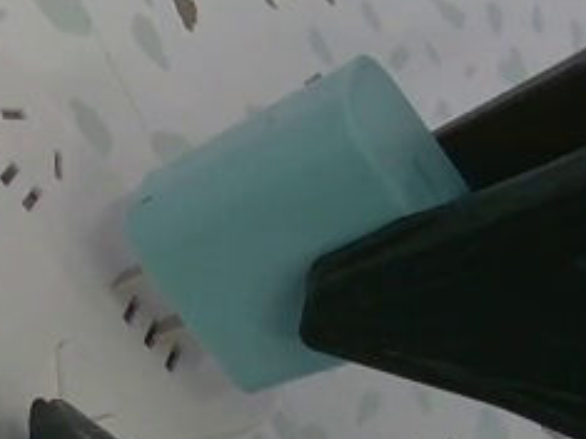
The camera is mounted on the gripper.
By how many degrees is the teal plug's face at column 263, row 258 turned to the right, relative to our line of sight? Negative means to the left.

-14

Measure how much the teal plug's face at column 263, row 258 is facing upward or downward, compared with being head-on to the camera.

Downward by 29 deg.

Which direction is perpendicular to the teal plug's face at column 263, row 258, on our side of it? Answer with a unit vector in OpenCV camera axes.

(-0.18, 0.44, -0.88)

